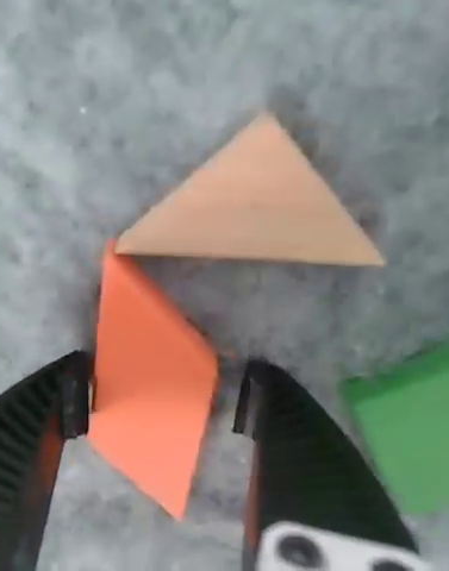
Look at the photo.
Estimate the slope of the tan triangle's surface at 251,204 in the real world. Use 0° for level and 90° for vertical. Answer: 3°
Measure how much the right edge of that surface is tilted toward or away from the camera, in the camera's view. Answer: away by 5°
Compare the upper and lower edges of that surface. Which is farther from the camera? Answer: lower
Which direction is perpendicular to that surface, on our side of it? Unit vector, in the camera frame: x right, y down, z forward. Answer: [0.04, 0.48, -0.88]
